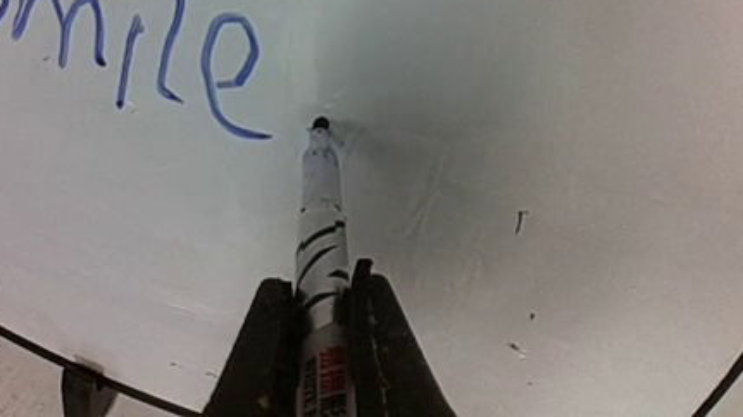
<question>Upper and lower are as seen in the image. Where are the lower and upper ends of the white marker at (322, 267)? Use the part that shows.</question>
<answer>(324, 416) and (321, 118)</answer>
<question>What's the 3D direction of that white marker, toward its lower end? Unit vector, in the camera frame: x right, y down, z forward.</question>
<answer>x=0.08, y=0.51, z=-0.86</answer>
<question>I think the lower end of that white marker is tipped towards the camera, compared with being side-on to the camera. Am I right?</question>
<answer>Yes</answer>
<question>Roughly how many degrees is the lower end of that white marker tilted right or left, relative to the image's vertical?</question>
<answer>Right by 1°</answer>
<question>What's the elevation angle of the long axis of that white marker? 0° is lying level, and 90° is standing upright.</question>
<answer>39°</answer>
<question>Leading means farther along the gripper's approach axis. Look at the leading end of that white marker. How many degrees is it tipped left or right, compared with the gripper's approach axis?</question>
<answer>0°</answer>
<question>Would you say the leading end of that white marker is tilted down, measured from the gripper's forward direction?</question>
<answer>Yes</answer>
